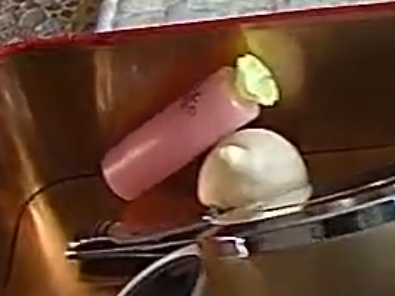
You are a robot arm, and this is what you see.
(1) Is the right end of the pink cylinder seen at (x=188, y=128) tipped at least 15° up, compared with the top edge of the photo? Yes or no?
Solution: Yes.
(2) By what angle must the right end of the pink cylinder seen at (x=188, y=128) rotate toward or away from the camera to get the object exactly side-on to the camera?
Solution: Turn it 28° away from the camera.
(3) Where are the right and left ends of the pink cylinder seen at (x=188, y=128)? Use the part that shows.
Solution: (x=270, y=73) and (x=107, y=184)
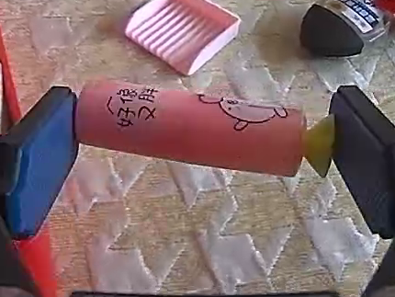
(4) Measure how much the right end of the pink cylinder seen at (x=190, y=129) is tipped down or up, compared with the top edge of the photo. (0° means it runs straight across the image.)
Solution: 8° down.
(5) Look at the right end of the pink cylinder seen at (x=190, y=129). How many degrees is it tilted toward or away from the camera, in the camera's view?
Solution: 6° toward.
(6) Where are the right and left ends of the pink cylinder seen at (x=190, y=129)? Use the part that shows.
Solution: (x=305, y=143) and (x=75, y=111)
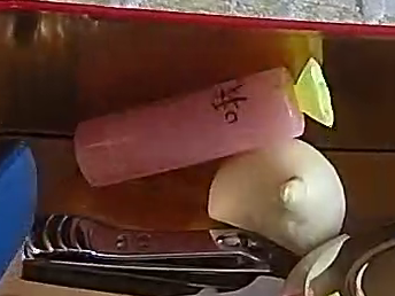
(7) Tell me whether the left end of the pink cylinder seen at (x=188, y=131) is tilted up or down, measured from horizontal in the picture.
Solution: Down.
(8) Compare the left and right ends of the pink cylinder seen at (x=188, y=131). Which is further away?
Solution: Left.
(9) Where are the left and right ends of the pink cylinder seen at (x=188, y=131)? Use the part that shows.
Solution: (x=77, y=160) and (x=299, y=100)
